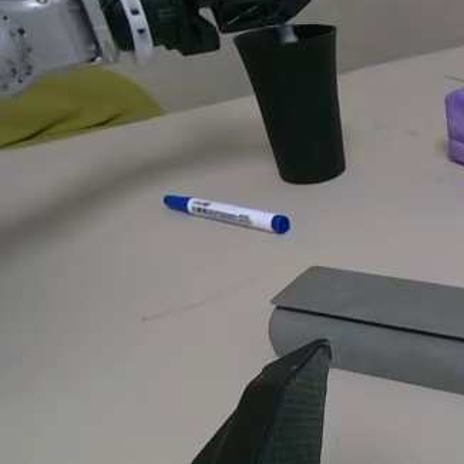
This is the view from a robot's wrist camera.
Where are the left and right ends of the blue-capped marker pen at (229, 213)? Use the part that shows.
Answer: (163, 199) and (289, 226)
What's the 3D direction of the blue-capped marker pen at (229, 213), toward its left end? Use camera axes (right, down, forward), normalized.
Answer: x=-0.69, y=-0.15, z=0.71
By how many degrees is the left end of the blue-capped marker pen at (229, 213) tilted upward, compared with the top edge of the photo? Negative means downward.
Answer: 12
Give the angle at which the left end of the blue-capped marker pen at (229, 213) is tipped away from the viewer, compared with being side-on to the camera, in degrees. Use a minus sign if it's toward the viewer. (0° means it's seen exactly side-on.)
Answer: 46
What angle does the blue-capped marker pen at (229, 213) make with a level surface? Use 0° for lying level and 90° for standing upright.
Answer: 0°
